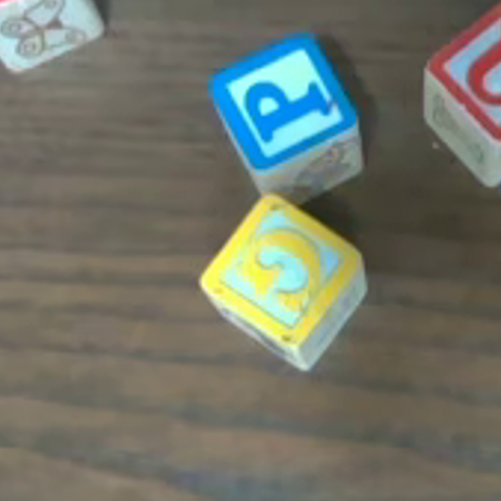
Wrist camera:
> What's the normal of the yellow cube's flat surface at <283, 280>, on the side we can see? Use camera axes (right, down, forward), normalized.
[-0.15, -0.29, -0.94]
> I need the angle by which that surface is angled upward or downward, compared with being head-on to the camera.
16 degrees upward.
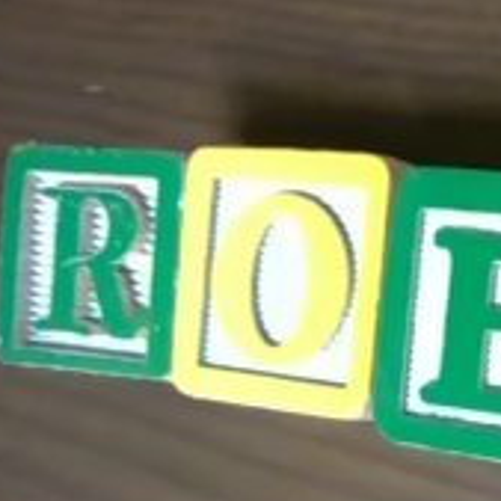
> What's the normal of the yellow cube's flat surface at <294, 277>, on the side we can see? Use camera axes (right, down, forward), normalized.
[-0.72, -0.14, -0.68]
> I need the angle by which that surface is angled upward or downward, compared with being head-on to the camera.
10 degrees upward.
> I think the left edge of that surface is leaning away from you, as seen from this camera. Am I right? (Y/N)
Y
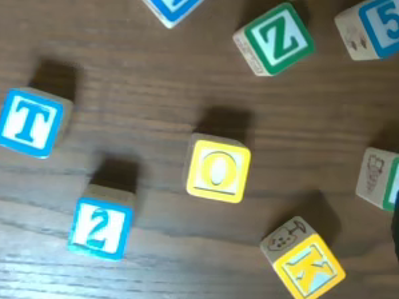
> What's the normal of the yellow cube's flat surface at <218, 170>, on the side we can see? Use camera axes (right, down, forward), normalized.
[0.09, 0.18, -0.98]
